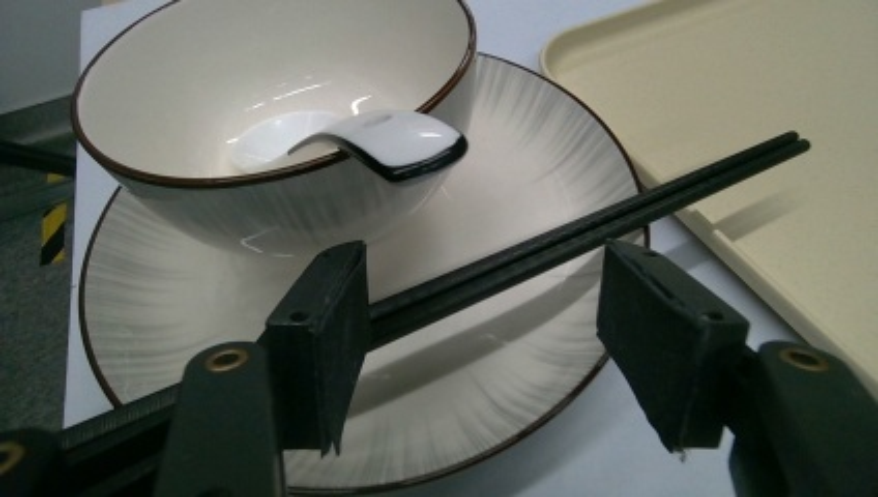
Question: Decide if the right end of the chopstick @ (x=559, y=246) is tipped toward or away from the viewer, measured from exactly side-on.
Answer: away

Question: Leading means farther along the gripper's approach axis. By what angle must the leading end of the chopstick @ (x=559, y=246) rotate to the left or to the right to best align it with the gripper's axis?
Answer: turn it left by 66°

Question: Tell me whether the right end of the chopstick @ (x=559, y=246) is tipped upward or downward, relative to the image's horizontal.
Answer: up

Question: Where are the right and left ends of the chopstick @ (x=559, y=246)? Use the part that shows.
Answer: (x=805, y=138) and (x=364, y=331)

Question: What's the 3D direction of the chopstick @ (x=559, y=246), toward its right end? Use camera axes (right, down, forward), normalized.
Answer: (0.88, -0.35, 0.31)

